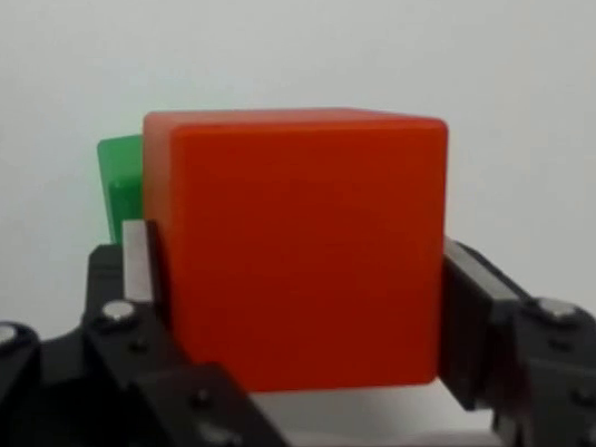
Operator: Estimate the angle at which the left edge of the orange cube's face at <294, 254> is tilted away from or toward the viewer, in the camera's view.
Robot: 17° toward
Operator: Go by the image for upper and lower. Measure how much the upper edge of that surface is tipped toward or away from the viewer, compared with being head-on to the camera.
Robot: 15° toward
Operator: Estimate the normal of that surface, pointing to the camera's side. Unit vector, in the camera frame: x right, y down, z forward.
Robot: x=0.28, y=0.21, z=-0.94
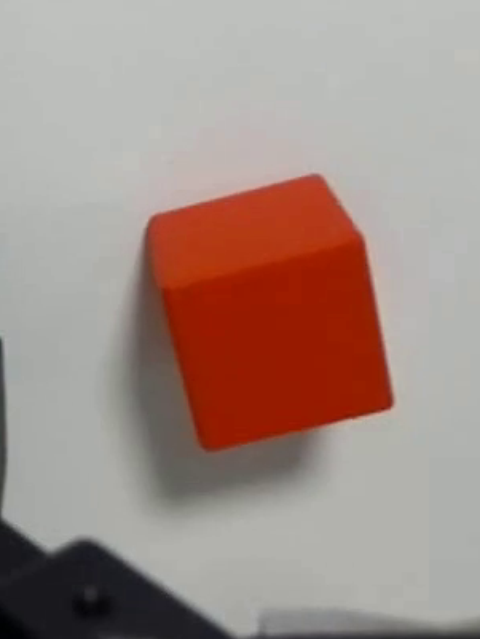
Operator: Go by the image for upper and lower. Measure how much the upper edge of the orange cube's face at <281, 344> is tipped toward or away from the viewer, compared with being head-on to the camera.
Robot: 27° toward
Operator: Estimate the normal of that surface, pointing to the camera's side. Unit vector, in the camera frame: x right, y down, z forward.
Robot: x=0.13, y=0.43, z=-0.89
